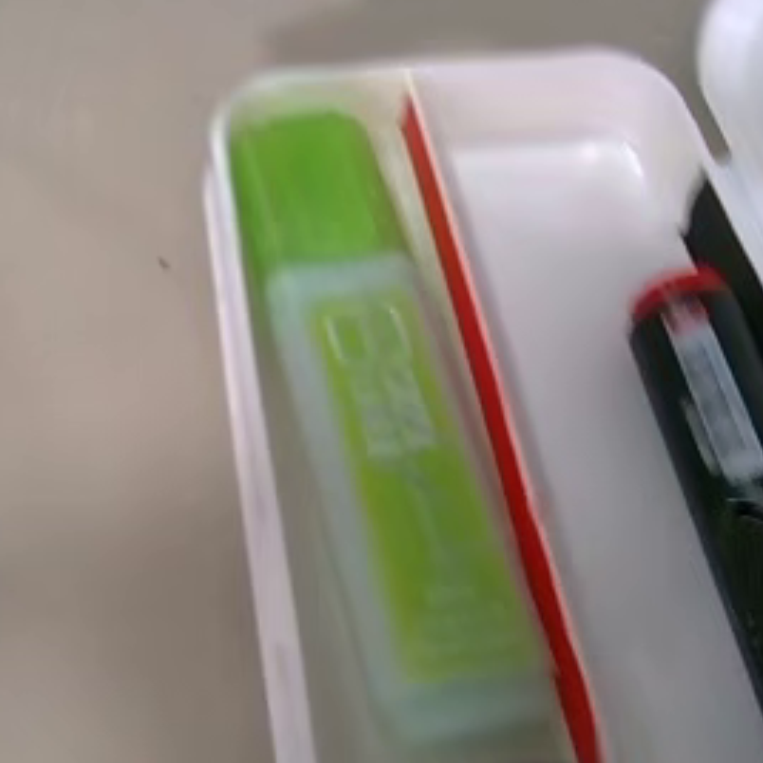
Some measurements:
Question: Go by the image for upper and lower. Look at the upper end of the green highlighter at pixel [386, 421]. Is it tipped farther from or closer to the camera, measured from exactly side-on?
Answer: farther

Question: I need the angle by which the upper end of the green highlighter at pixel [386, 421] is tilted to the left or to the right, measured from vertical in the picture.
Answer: 15° left

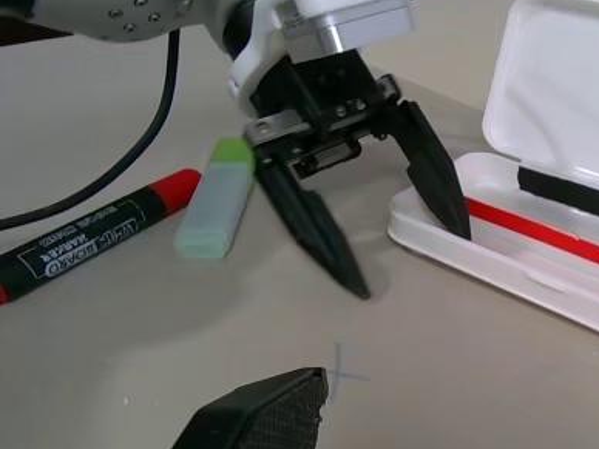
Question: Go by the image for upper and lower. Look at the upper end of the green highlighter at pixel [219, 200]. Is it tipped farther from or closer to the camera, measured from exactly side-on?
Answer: farther

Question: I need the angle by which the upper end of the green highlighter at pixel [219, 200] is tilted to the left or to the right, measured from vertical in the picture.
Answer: 17° right

